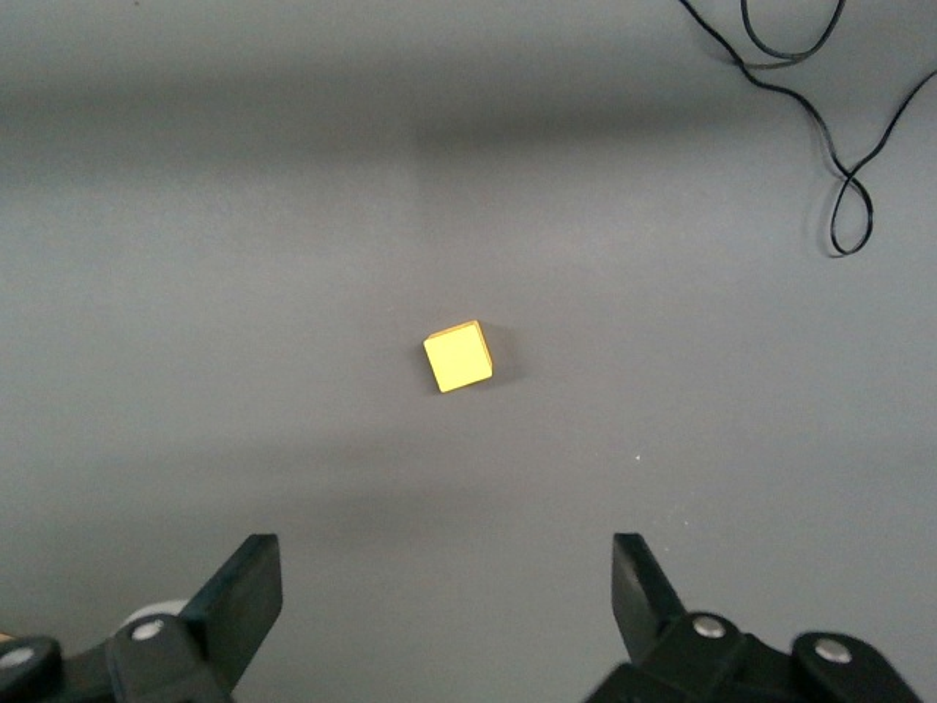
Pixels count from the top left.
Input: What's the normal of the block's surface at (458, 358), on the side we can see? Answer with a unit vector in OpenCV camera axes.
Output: x=-0.04, y=0.10, z=-0.99
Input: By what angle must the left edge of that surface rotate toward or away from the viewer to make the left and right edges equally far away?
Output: Turn it 3 deg toward the viewer
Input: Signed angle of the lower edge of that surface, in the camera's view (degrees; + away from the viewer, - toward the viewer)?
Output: 7
